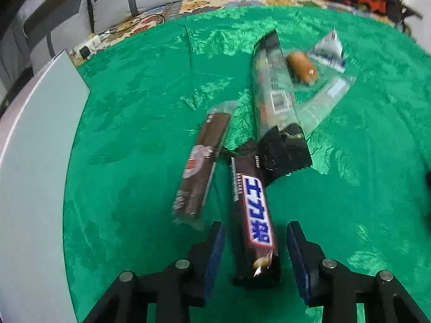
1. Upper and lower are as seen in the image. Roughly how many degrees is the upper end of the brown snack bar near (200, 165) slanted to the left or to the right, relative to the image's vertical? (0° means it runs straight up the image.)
18° right
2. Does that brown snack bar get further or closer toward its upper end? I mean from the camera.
further
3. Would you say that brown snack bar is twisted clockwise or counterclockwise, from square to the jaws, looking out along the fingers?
CW
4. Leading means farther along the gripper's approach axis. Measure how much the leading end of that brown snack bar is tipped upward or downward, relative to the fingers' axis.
48° up
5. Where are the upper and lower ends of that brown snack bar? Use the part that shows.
(220, 110) and (183, 221)
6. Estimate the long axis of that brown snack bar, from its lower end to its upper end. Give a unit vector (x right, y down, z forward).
x=0.26, y=-0.84, z=0.47
